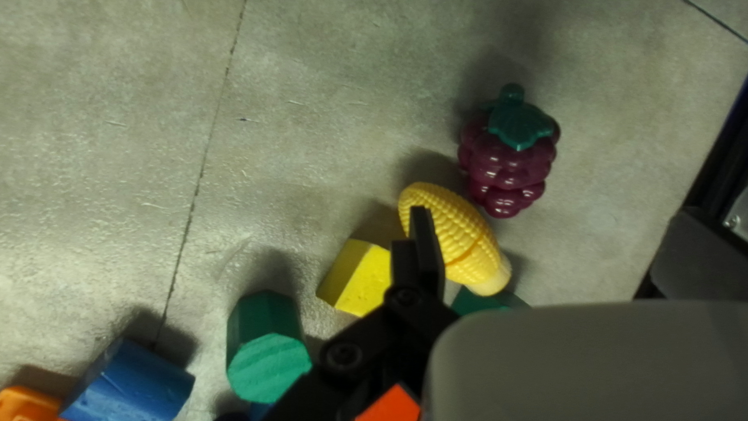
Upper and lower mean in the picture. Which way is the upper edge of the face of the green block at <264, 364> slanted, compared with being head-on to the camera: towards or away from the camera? Towards.
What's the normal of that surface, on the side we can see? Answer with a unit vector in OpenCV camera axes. x=0.26, y=0.28, z=-0.92
